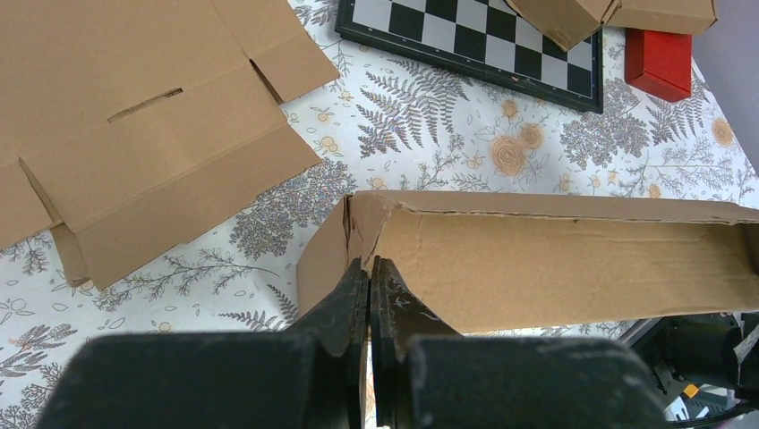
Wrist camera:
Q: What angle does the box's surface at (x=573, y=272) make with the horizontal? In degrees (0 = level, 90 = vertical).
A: 6 deg
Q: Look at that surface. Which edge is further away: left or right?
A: the right edge
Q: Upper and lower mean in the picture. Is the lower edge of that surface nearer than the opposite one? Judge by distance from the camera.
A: yes
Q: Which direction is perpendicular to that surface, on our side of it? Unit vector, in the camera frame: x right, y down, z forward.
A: [0.26, -0.24, -0.93]
